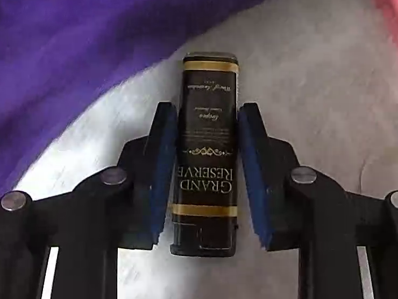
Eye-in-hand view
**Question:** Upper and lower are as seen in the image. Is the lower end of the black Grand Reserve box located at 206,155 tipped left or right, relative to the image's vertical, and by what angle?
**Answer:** 3 deg left

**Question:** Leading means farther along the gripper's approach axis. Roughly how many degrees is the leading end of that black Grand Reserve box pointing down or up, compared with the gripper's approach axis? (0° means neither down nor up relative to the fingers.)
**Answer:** 45 deg up

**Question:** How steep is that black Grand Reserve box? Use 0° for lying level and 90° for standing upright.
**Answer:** 3 deg

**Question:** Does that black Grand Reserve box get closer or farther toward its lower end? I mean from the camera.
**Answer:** closer

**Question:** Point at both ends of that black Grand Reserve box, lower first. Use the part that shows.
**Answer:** 201,257 and 210,52

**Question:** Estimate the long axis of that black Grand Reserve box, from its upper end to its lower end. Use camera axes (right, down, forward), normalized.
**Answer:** (-0.05, 0.99, -0.16)

